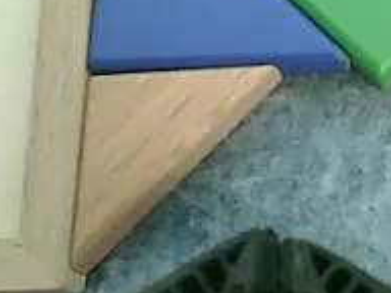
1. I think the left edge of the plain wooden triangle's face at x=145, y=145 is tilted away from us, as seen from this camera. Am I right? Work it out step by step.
Normal (right, down, forward): x=-0.28, y=-0.26, z=-0.93
Result: Yes.
